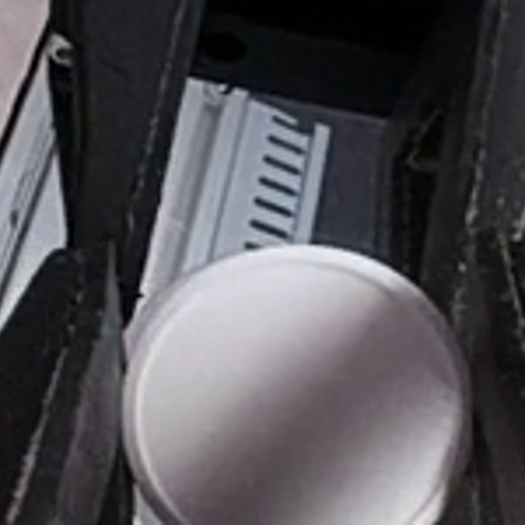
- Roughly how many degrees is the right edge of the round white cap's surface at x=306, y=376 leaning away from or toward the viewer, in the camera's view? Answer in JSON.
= {"direction": "away", "degrees": 5}
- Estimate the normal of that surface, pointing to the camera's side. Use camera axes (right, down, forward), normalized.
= (0.05, -0.19, -0.98)
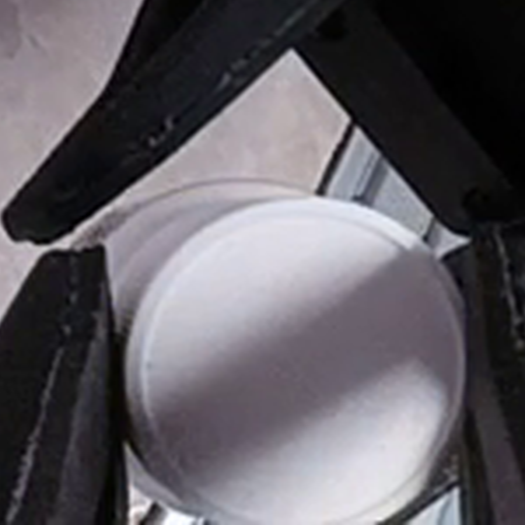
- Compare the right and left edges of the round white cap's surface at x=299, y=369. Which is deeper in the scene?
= Right.
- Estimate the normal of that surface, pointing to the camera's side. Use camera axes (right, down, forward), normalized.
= (0.13, -0.06, -0.99)
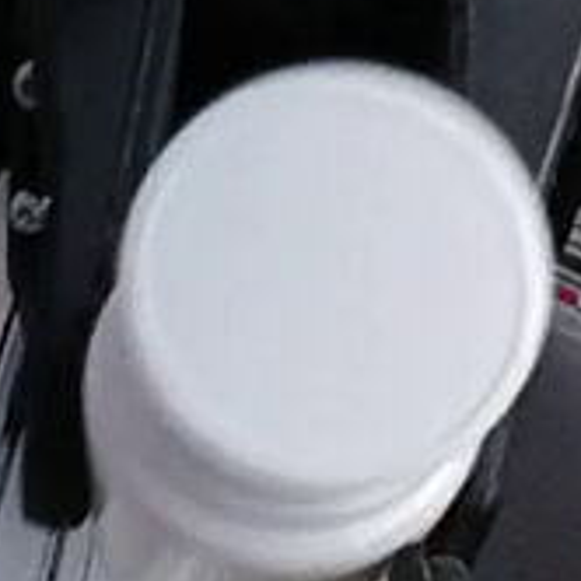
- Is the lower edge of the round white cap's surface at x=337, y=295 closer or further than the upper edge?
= Closer.
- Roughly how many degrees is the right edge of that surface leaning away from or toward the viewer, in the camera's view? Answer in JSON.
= {"direction": "away", "degrees": 8}
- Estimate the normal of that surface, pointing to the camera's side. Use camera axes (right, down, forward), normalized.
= (0.09, -0.16, -0.98)
